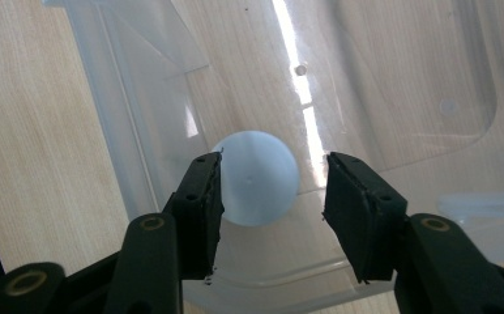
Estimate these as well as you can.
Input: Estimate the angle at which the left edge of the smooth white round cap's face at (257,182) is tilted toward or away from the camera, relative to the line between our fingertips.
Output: toward by 1°
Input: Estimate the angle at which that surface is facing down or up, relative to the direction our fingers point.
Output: up by 14°
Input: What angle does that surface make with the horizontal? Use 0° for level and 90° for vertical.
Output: 2°
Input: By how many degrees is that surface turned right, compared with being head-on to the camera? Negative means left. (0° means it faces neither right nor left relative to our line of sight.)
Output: 2
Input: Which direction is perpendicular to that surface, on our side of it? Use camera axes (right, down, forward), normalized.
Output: x=0.02, y=0.07, z=-1.00
